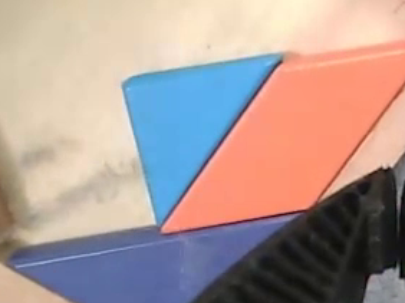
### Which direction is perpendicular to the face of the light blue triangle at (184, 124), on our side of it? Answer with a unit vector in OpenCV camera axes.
x=-0.26, y=0.26, z=-0.93

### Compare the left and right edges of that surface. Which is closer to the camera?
Right

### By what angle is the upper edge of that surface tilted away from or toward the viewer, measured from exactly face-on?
Toward by 13°

